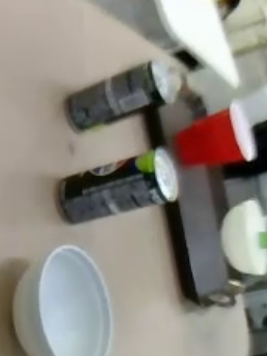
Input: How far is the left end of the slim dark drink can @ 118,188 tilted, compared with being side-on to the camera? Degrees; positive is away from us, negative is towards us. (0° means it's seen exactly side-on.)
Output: 25
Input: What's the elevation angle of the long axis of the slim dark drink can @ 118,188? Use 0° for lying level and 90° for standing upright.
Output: 87 degrees.
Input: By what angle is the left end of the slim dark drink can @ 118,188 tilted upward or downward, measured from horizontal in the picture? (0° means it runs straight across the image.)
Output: 12 degrees down.
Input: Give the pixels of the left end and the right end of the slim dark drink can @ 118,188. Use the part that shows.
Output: 59,201 and 177,175
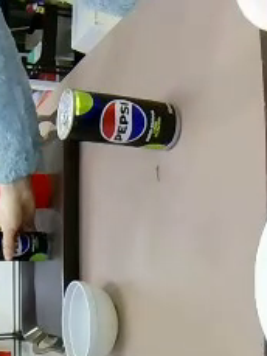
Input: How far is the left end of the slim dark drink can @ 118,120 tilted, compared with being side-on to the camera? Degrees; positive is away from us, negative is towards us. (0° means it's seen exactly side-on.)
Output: -22
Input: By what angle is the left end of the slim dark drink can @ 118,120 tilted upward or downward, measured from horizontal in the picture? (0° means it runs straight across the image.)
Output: 9 degrees up.
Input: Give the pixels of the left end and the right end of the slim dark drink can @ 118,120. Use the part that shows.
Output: 57,112 and 179,130
